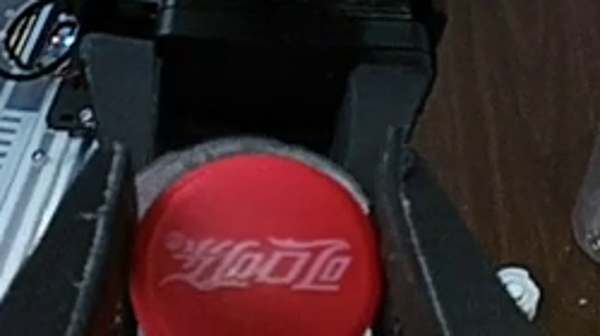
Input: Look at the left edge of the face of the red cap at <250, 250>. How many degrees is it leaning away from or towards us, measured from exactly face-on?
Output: 0 degrees
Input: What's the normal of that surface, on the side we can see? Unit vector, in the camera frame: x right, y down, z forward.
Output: [0.06, -0.14, -0.99]
